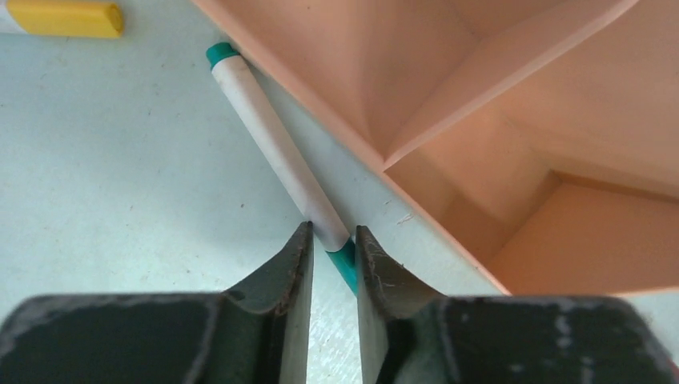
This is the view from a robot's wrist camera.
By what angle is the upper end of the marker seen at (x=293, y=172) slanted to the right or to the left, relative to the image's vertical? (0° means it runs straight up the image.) 32° left
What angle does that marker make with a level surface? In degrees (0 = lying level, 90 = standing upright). 1°
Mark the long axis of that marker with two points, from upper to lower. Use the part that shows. (x=214, y=45) and (x=365, y=287)
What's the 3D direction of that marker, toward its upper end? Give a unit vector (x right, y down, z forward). [-0.50, -0.84, -0.20]
